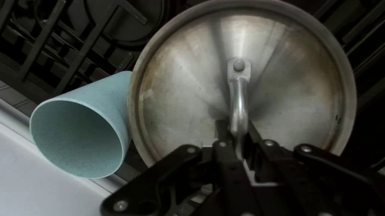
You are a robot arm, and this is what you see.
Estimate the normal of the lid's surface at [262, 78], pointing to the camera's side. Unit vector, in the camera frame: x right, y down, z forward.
(-0.11, 0.18, -0.98)

